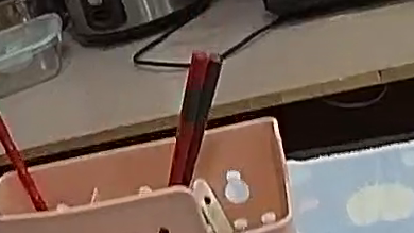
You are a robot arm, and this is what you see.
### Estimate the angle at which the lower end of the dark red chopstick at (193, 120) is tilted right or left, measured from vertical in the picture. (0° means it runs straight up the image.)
Left by 13 degrees

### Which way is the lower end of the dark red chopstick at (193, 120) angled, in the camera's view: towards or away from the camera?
Away

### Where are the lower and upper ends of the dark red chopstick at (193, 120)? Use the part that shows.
(178, 187) and (208, 52)

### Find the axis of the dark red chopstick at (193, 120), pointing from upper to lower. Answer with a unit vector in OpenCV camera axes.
(-0.19, 0.81, 0.55)

